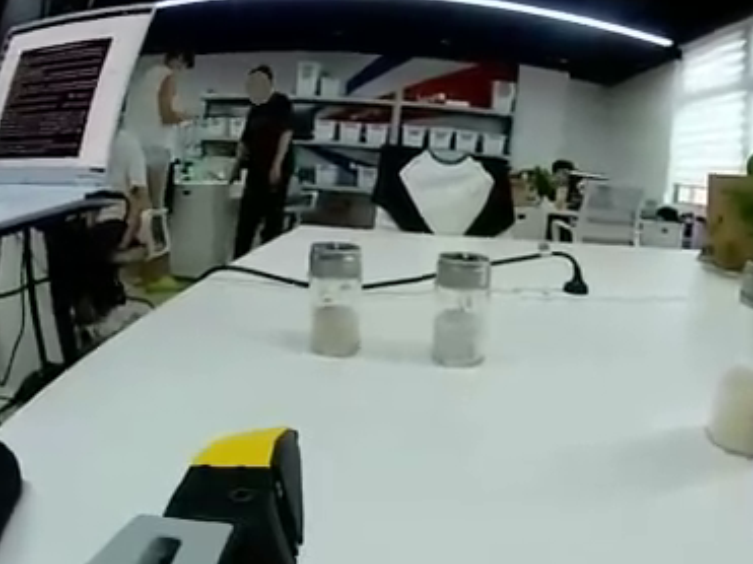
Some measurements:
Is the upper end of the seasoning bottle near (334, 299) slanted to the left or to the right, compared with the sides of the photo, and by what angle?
2° left.
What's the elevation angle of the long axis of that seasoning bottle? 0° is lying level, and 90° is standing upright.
89°.
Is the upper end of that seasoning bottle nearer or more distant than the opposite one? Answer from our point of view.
Nearer.
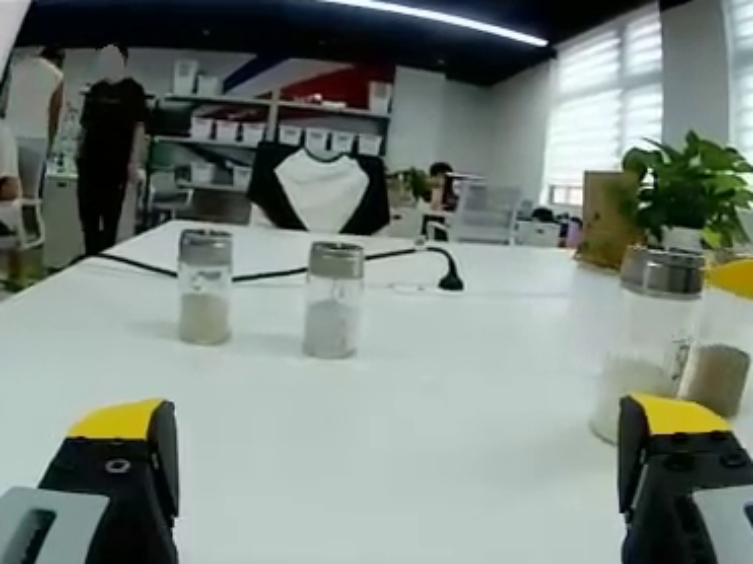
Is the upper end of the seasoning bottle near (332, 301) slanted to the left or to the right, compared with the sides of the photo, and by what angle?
3° right.
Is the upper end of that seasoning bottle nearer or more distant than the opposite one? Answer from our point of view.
Nearer.
